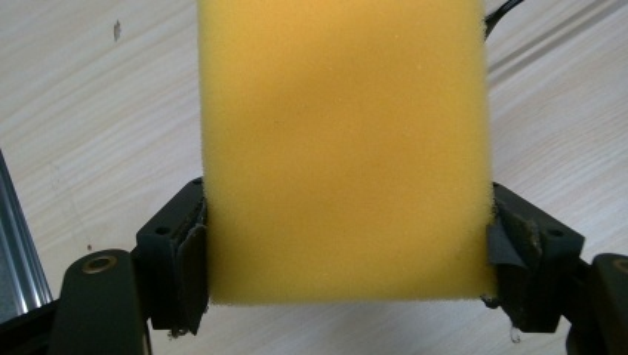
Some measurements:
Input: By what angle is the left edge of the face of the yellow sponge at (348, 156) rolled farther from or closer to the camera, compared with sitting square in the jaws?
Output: Farther by 2°
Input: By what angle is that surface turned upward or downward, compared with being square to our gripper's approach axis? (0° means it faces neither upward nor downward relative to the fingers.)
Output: Up by 20°
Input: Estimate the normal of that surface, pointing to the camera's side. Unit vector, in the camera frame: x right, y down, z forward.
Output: x=-0.03, y=-0.03, z=-1.00
